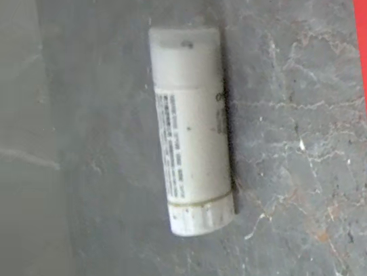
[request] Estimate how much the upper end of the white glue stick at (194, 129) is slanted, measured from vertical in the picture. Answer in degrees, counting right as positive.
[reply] -3
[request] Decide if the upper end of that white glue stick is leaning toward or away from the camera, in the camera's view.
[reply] toward
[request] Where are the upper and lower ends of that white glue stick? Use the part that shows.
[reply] (189, 25) and (199, 235)
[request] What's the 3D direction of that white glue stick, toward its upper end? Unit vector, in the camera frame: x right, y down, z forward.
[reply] [-0.07, -0.97, -0.25]
